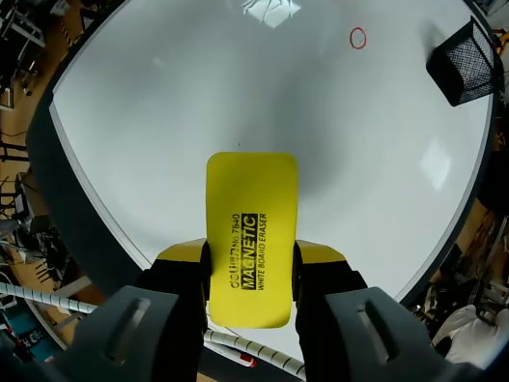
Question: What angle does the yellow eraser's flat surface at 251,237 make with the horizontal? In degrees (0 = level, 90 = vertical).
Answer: 5°

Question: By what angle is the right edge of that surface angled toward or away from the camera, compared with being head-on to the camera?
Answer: toward by 2°

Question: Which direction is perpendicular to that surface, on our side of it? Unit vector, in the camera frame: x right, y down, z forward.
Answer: [-0.02, 0.01, -1.00]

